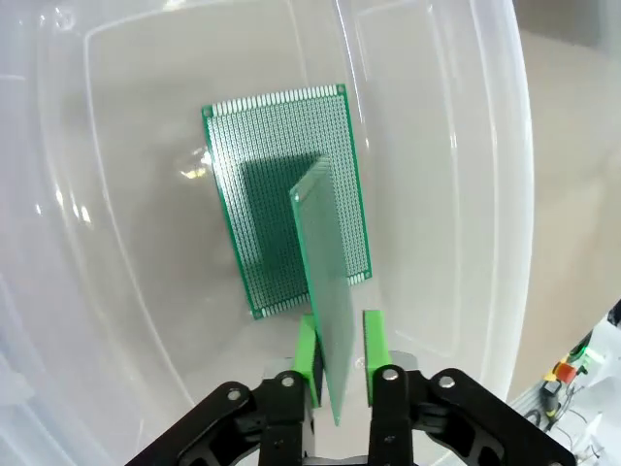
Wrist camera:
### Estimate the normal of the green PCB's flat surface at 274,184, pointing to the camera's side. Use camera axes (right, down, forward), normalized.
x=0.36, y=0.22, z=-0.91

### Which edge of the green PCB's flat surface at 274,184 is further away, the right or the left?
The right edge.

